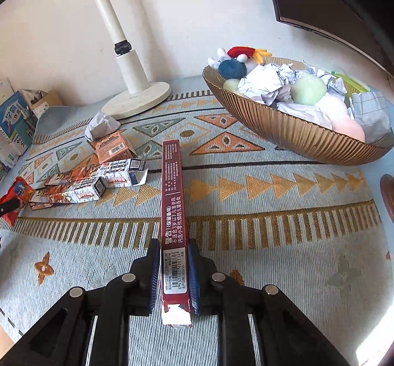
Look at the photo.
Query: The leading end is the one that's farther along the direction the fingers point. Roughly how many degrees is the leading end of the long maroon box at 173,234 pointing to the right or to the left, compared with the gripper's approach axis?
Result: Left by 1 deg
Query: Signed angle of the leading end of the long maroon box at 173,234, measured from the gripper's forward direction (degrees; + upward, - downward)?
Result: 36
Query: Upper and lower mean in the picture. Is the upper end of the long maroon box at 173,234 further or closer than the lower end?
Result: Further
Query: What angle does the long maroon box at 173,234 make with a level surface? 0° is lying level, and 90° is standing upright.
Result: 3 deg
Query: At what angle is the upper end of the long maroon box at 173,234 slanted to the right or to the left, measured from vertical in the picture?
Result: Left by 2 deg
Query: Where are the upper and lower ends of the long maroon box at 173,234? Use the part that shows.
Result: 171,140 and 176,327
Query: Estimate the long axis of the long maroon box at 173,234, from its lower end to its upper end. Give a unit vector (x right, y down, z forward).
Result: (-0.11, -0.72, 0.68)
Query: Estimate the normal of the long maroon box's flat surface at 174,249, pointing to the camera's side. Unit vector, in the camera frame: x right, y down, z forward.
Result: (-0.15, -0.68, -0.72)
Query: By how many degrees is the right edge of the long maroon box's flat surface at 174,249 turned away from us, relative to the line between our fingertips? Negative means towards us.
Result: -15
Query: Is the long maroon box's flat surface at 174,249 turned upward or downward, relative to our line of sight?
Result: Up
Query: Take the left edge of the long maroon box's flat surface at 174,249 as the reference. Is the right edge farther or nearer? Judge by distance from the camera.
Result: Nearer
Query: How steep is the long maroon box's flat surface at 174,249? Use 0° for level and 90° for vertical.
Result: 4 deg
